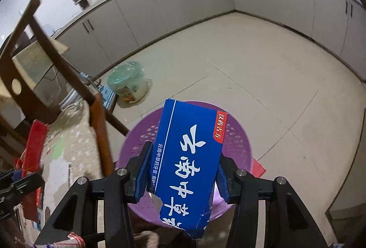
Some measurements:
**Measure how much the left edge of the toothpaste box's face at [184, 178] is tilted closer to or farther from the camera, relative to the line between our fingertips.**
5 degrees farther

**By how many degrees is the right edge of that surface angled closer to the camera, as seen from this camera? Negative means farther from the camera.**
4

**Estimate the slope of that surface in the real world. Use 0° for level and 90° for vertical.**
28 degrees

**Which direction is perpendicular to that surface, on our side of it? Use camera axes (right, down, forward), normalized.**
x=-0.07, y=-0.09, z=-0.99

